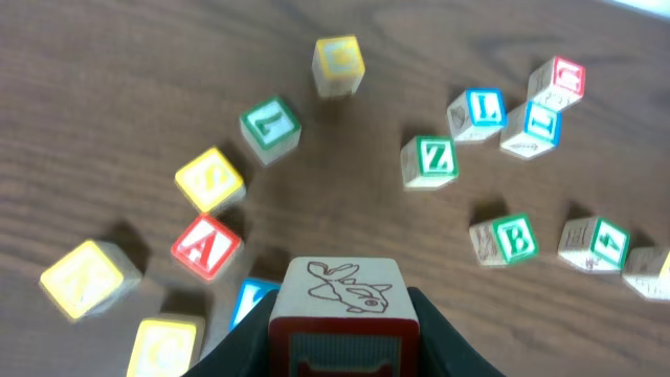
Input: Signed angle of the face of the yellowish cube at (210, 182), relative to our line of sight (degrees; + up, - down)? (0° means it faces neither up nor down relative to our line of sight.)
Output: 13
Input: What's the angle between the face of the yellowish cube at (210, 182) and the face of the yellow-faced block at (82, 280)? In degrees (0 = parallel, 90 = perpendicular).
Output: 2°.
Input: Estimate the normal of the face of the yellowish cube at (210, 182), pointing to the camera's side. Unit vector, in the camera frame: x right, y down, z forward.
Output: [0.21, -0.21, -0.95]
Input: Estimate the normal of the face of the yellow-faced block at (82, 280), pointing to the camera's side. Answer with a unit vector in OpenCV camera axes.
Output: [0.19, -0.20, -0.96]
